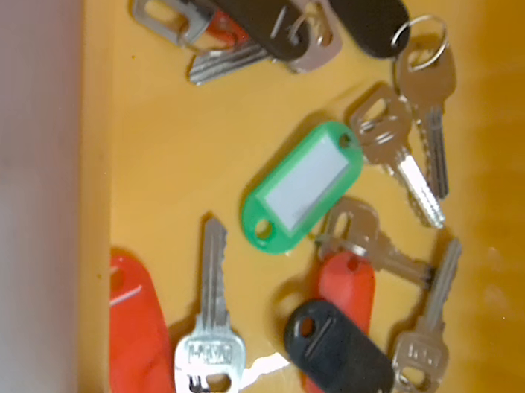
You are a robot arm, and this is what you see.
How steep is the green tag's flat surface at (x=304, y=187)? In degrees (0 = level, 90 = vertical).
0°
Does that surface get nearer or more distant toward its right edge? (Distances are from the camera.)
more distant
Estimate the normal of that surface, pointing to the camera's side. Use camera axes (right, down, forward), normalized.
[0.46, 0.09, -0.88]
